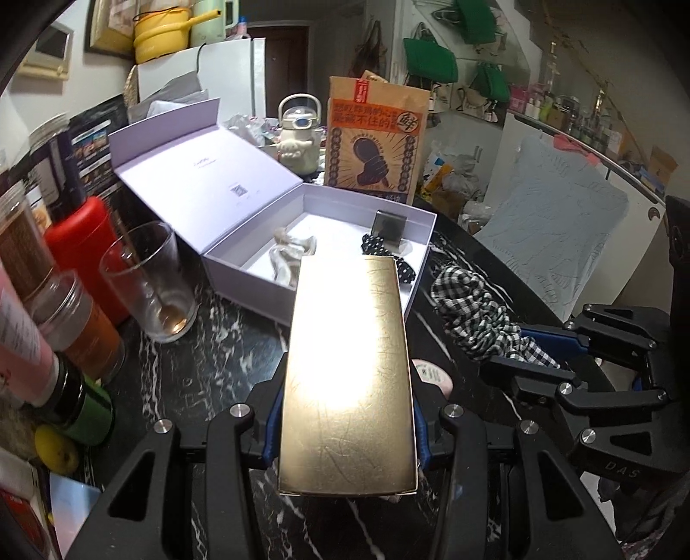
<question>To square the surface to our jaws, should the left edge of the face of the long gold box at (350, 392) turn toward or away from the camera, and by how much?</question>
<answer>0°</answer>
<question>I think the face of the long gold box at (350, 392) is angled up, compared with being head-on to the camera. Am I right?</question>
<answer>yes</answer>
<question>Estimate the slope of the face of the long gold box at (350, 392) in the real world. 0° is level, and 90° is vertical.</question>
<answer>10°</answer>
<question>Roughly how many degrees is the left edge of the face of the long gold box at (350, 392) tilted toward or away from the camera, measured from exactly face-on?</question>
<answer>3° toward</answer>
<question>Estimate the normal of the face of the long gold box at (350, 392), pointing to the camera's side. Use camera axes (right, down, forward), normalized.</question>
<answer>x=0.02, y=-0.61, z=-0.79</answer>
